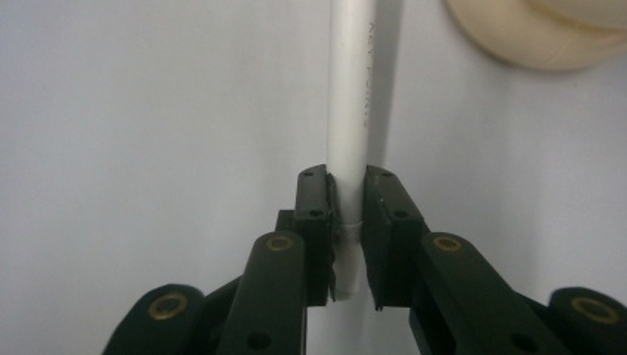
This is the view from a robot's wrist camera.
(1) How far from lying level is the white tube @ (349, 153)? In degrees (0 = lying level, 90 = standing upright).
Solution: 28 deg
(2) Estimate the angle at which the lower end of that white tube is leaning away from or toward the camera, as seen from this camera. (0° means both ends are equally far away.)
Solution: 20 deg away
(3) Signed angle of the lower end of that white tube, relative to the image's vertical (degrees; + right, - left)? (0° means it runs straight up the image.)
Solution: -1
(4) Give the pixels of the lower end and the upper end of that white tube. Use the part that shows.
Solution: (346, 298) and (351, 0)
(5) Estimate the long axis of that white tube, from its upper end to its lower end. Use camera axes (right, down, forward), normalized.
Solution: (0.02, 0.94, 0.35)
